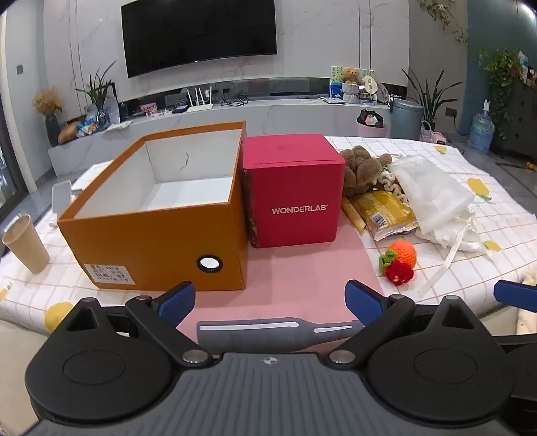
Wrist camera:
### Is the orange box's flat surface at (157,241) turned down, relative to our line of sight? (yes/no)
Yes

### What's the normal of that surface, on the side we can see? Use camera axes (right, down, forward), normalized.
x=0.05, y=0.60, z=-0.80

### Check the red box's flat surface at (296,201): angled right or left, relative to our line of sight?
Right

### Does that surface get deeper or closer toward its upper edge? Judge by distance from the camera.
Closer

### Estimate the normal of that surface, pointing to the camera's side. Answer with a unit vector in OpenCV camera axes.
x=0.07, y=0.59, z=-0.80

